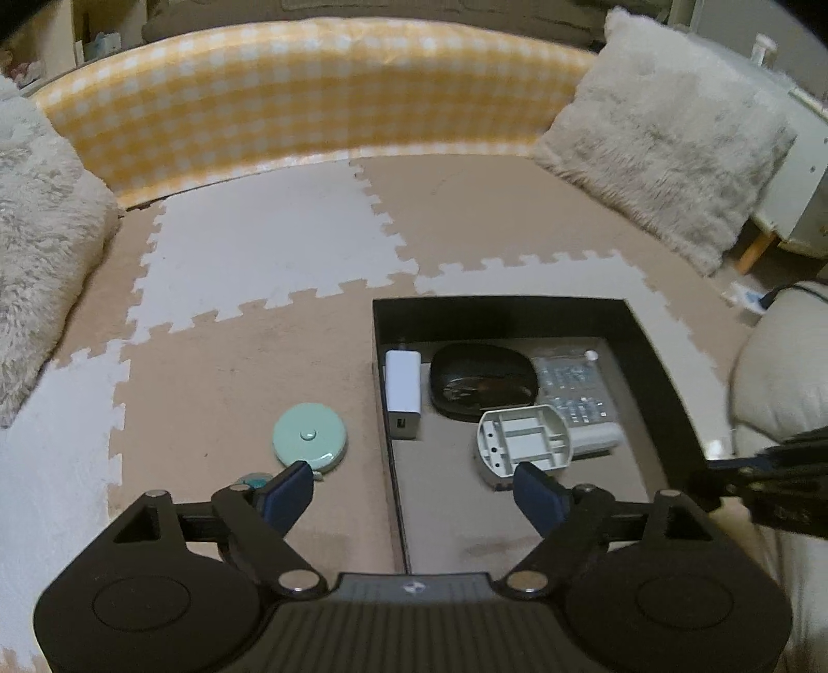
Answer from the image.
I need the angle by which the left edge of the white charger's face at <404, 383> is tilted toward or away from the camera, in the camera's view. 5° toward the camera
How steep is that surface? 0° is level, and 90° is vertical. 2°
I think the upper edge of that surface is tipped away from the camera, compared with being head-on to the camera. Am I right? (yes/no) Yes
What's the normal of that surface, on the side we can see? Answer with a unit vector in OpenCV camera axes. x=0.10, y=-0.63, z=-0.77
